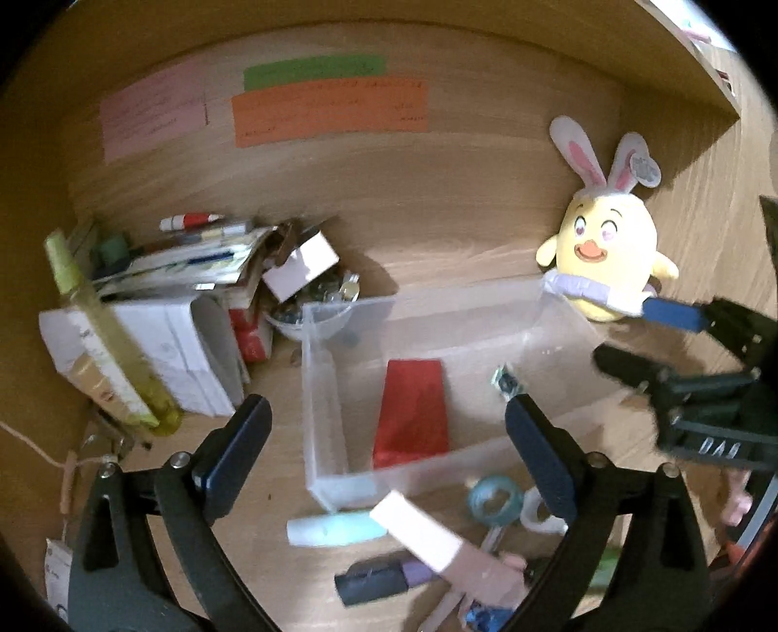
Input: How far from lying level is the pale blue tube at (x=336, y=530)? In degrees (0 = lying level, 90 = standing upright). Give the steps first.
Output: Ends: right (x=385, y=523); left (x=287, y=534)
Axis, left to right (right, down, forward): (0.98, -0.13, 0.17)
Up: (-0.01, -0.77, -0.64)
Result: 1 degree
